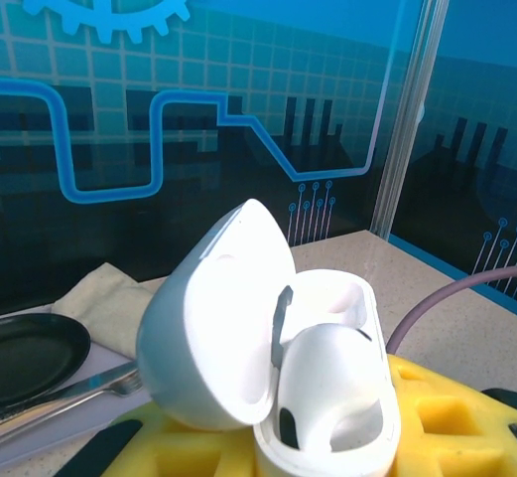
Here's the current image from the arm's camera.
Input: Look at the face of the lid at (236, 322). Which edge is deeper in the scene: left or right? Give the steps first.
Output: Normal (right, down, forward): x=0.79, y=-0.43, z=-0.44
Result: right
